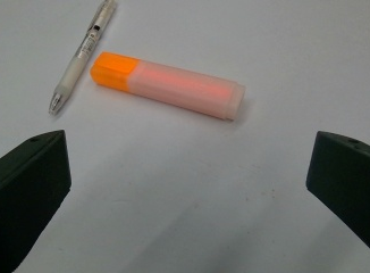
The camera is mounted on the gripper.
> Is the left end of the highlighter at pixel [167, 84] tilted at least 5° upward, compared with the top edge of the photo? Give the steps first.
Ends: left [91, 65]; right [241, 103]
Result: Yes
